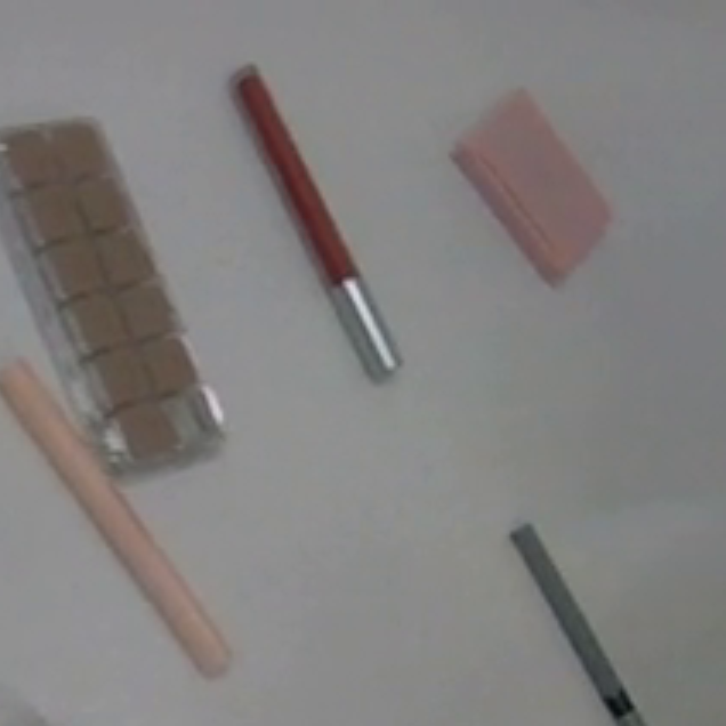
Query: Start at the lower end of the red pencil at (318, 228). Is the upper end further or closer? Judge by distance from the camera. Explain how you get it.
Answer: Ends: upper (240, 71); lower (390, 375)
Axis, lower to upper (right, down, forward): (-0.46, -0.88, 0.13)
Result: Further.
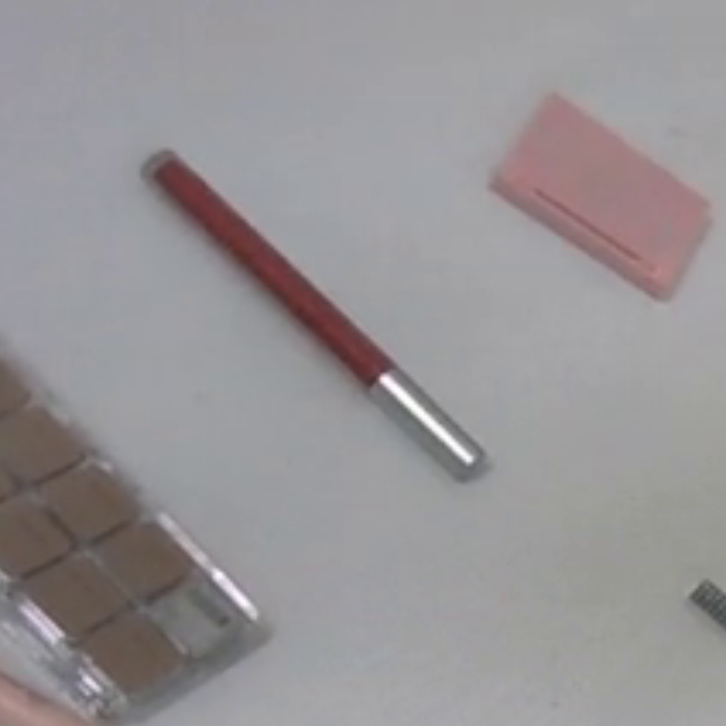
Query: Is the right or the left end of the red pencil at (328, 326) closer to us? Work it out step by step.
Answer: Ends: left (153, 156); right (479, 472)
Axis, right to left (right, down, forward): (-0.67, -0.70, 0.25)
Result: Right.
